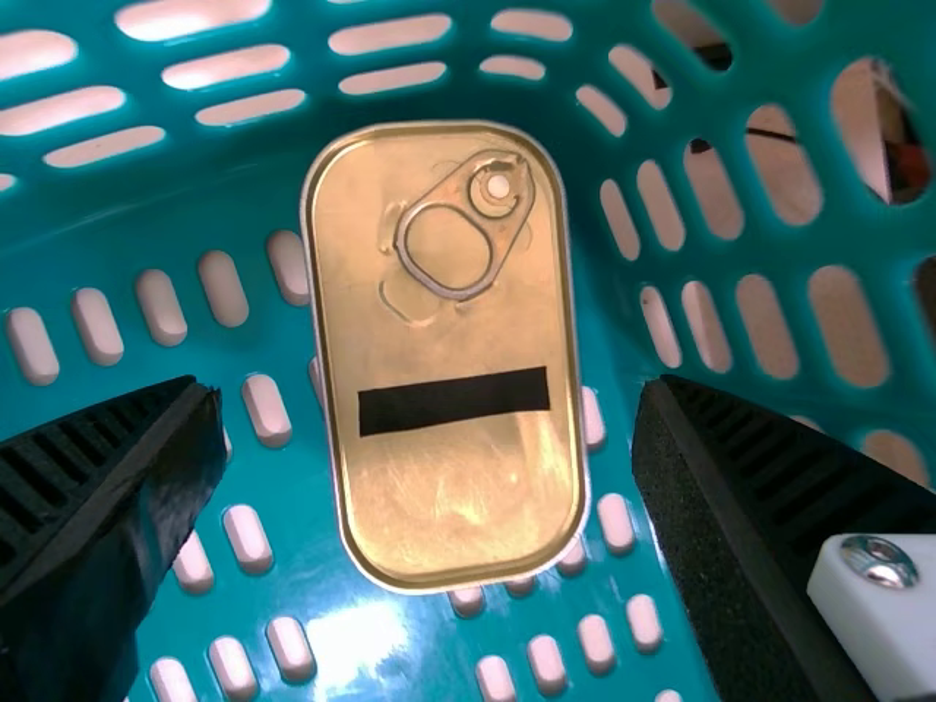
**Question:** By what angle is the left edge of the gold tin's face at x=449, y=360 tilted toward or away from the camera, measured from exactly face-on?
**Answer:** Toward the camera by 6 degrees

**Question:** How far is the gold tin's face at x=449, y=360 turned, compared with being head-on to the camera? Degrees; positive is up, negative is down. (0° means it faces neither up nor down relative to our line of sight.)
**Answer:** -6

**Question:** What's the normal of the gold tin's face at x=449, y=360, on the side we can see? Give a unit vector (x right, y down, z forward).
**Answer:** x=0.14, y=0.08, z=-0.99

